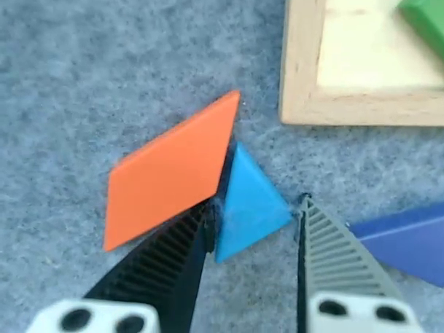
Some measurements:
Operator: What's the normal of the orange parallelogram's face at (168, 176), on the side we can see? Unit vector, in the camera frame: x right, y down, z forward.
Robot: x=-0.06, y=0.42, z=-0.91
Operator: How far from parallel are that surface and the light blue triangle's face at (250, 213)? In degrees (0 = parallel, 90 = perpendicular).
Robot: 5 deg
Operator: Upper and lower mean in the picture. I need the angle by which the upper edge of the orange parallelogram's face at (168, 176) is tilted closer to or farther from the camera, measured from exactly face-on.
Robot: Closer by 27 deg
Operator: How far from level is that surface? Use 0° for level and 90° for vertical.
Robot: 1 deg
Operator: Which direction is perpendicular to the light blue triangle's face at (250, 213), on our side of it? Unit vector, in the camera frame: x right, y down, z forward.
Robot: x=0.01, y=0.38, z=-0.92
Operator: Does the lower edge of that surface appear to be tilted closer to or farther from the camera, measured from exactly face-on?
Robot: Farther
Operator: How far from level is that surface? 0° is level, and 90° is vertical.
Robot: 5 deg
